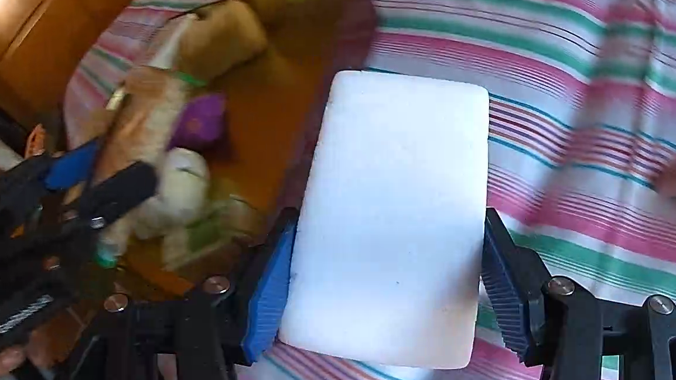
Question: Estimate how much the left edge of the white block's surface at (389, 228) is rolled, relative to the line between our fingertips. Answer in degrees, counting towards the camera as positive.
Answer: -2

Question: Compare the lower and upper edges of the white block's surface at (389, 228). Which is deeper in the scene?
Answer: the upper edge

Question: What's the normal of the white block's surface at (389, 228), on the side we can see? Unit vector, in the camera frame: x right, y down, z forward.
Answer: (-0.15, -0.27, -0.95)

